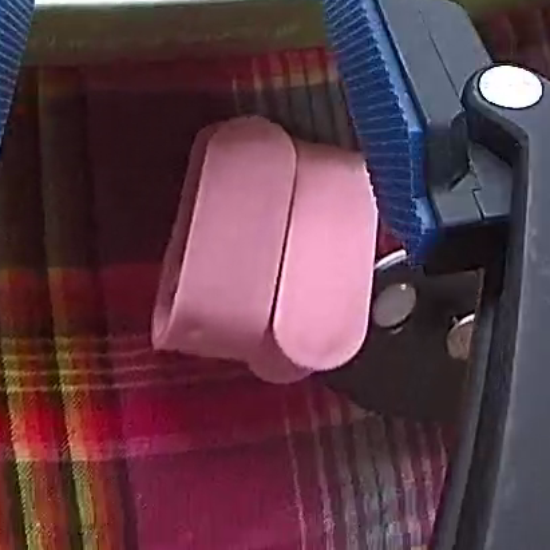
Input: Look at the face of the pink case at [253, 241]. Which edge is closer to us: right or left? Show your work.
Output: Normal (right, down, forward): x=0.35, y=-0.02, z=-0.94
Result: The left edge
